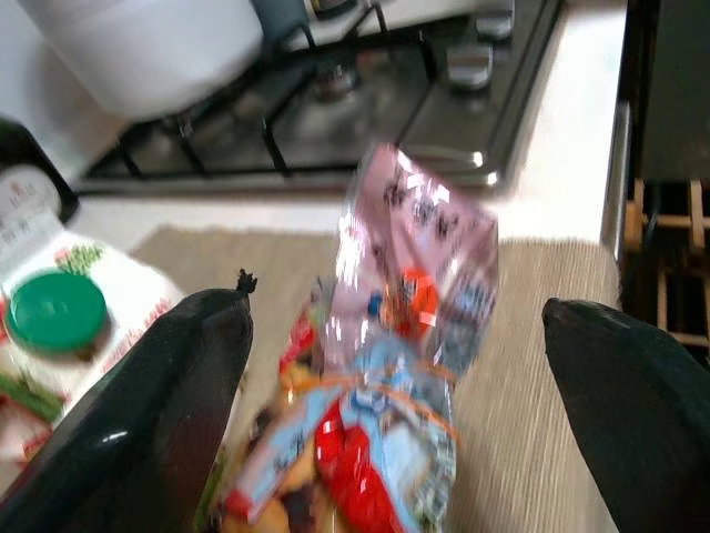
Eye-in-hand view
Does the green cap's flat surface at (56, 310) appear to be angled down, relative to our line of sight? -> Nope.
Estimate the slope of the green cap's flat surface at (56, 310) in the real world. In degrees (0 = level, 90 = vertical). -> 46 deg.
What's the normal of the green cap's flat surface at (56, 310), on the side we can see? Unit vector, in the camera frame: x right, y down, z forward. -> x=0.44, y=-0.56, z=-0.71
